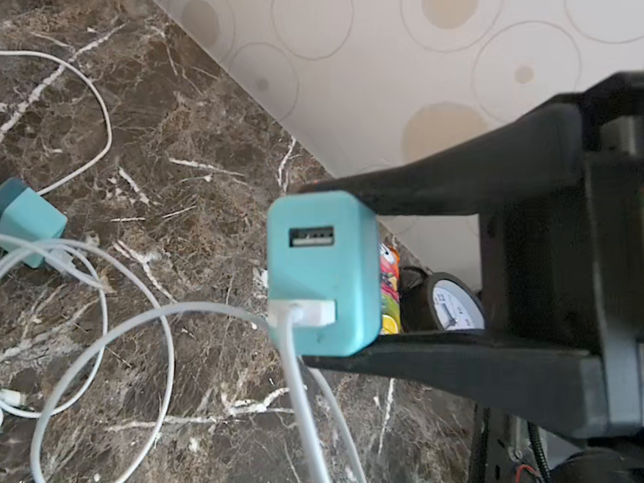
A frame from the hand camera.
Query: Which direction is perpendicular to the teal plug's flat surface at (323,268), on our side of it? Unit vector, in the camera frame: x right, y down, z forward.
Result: (-0.13, -0.11, -0.98)
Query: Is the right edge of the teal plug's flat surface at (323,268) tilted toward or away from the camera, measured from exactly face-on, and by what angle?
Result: toward by 7°
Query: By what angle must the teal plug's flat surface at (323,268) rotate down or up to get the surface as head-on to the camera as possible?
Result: turn it down by 4°
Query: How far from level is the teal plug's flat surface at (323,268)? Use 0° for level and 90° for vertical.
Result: 55°
